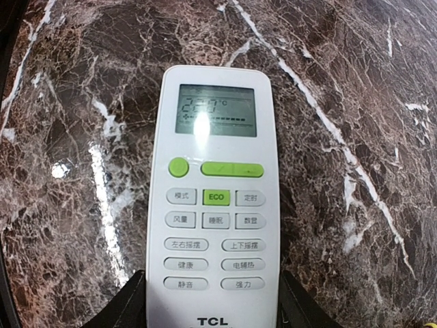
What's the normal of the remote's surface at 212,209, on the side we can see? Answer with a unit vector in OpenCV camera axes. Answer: x=0.11, y=-0.28, z=-0.95
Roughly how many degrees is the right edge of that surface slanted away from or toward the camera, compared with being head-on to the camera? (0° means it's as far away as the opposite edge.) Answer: 5° away from the camera.
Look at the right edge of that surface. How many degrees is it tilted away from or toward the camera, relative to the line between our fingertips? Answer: 5° away from the camera.
